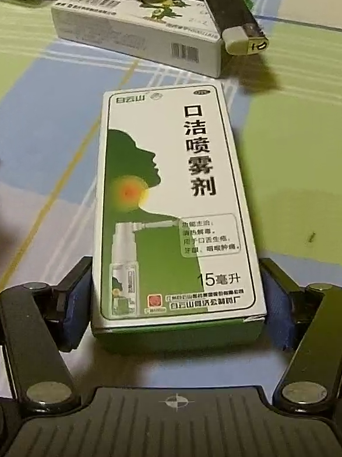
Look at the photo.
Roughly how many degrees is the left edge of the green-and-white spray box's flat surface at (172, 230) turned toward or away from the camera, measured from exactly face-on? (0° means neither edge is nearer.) 3° away from the camera
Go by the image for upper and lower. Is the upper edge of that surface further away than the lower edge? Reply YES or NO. YES
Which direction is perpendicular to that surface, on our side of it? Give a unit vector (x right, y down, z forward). x=-0.05, y=-0.53, z=-0.84
